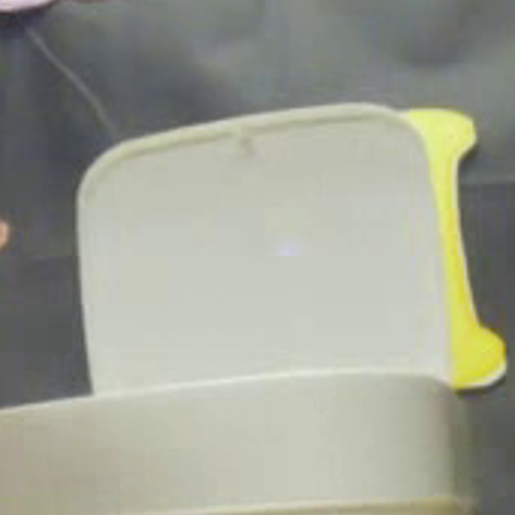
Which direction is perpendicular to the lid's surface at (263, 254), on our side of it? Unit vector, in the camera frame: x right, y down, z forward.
[-0.28, -0.28, -0.92]
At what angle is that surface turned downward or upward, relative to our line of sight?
Up by 17 degrees.
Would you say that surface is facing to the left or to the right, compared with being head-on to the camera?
Left.
